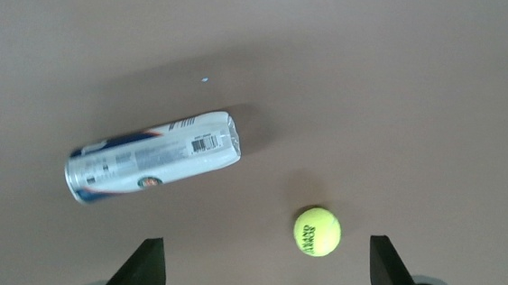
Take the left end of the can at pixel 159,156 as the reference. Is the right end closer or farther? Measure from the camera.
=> Closer.
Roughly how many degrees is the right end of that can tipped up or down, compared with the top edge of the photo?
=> Up by 15°.
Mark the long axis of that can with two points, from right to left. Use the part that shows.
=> 238,135 and 66,181
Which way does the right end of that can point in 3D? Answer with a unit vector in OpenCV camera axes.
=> [0.96, -0.25, -0.11]
